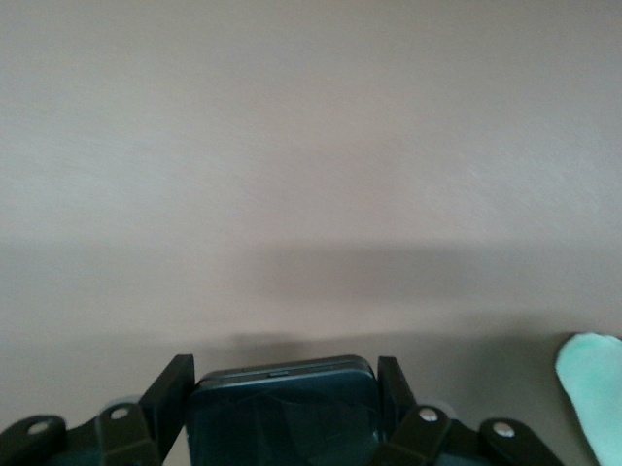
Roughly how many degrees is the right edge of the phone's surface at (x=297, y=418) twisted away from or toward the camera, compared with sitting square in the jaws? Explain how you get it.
Normal (right, down, forward): x=0.08, y=0.00, z=-1.00
Line between the fingertips: x=1.00, y=-0.01, z=0.00
Result: 5 degrees away from the camera
